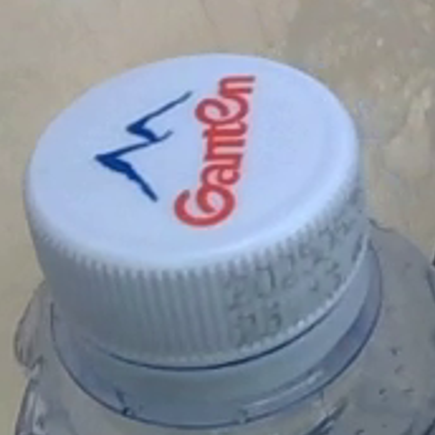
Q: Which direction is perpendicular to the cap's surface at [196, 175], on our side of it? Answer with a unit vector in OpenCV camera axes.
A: [-0.13, -0.68, -0.72]
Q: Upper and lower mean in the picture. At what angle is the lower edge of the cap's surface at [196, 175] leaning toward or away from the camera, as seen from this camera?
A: 46° toward
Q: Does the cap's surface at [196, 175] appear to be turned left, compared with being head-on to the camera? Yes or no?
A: yes
